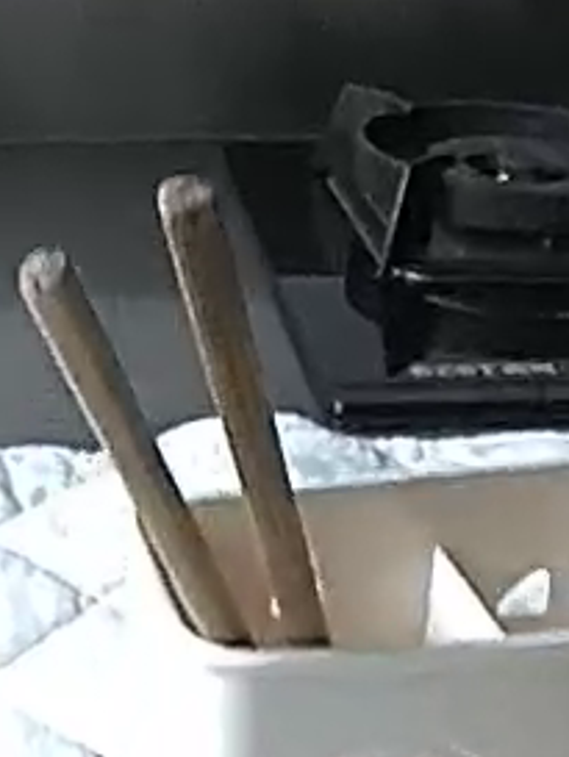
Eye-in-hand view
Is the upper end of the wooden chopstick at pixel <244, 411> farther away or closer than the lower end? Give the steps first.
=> Ends: upper <182, 174>; lower <310, 648>
Axis, lower to upper (right, down, forward): x=-0.15, y=-0.64, z=-0.75
Result: Closer.
